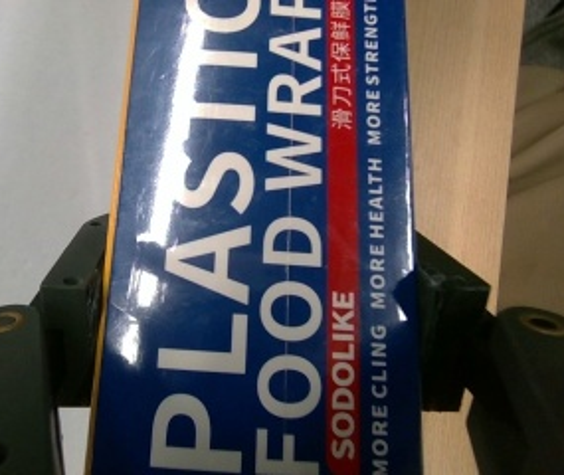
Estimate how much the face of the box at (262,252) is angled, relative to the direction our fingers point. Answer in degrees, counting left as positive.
4

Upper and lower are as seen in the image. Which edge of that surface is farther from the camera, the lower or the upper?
Upper

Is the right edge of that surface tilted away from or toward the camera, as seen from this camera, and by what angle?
Away by 5°

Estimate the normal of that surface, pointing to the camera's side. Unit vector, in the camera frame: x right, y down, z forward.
[0.13, -0.20, -0.97]

